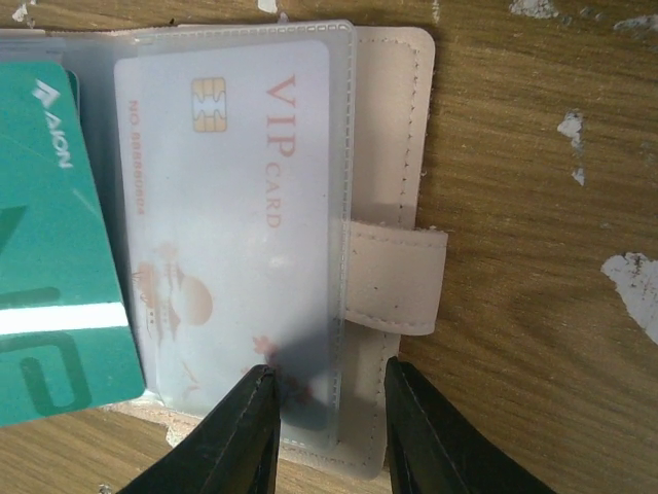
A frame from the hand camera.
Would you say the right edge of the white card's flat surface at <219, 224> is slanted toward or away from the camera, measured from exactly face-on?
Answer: toward
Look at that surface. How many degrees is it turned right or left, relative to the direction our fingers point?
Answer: 16° left
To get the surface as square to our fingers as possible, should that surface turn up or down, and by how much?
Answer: turn it 14° down
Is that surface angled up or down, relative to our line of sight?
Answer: down
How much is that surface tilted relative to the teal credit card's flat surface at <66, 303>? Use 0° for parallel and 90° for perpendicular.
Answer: 29°
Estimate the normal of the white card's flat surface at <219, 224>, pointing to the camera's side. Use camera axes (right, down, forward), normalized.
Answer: x=-0.28, y=0.21, z=-0.94
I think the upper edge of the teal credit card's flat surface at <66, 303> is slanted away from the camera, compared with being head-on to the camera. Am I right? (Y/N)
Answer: N
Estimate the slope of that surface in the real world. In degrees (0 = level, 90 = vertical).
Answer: 29°
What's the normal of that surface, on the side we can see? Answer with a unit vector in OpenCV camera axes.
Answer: x=0.22, y=0.26, z=-0.94
